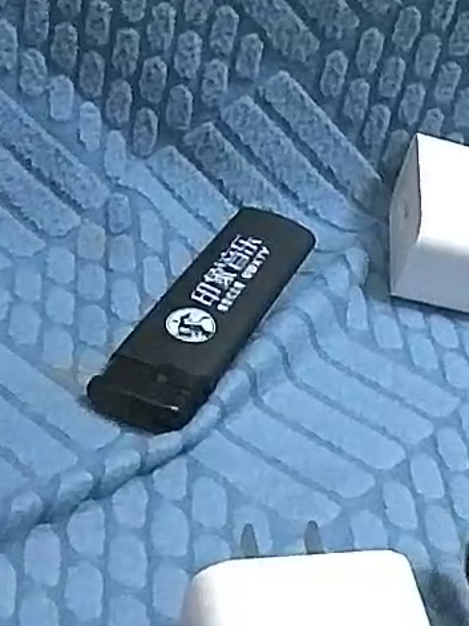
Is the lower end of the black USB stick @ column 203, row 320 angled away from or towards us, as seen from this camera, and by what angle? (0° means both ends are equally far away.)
Towards by 46 degrees.
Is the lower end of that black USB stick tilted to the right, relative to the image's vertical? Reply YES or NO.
NO
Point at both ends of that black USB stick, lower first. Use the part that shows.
column 122, row 430 and column 285, row 212
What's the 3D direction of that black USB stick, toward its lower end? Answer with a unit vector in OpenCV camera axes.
(-0.40, 0.56, -0.72)
